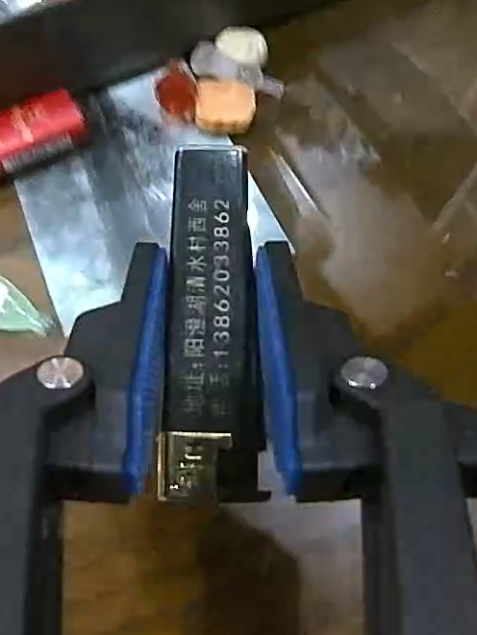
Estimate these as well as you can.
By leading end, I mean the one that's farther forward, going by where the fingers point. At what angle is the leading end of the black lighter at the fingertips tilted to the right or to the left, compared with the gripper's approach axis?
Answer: 3 degrees right
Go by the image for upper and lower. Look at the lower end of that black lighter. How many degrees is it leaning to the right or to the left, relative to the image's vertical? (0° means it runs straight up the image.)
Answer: 2 degrees left
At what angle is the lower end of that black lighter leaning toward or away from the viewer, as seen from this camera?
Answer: 25 degrees toward
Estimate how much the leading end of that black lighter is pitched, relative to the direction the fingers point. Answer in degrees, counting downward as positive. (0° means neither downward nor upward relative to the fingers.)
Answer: -31
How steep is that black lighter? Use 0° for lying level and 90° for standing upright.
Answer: 4 degrees
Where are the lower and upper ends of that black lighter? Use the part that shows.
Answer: (201, 505) and (216, 142)
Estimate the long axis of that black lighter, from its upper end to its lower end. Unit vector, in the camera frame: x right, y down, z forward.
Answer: [-0.01, 0.92, -0.40]
